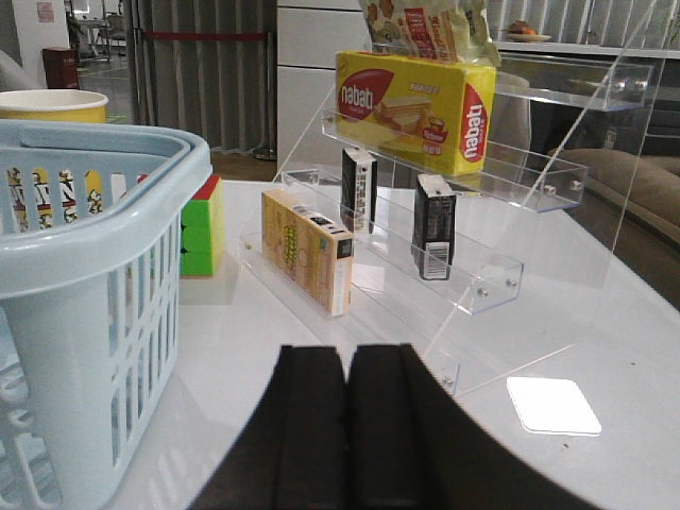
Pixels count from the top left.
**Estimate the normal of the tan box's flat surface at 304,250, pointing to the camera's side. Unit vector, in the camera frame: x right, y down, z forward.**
x=-0.84, y=0.20, z=-0.51

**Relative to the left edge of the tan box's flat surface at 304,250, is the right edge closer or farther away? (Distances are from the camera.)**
Closer.

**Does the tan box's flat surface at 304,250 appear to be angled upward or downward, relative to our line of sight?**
Downward.

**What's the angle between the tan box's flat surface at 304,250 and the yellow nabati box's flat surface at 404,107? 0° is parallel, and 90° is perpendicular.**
2 deg.

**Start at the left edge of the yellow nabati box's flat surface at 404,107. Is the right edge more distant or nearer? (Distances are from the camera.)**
Nearer.

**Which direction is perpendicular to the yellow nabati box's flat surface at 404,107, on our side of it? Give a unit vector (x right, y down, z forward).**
x=-0.84, y=0.23, z=-0.50

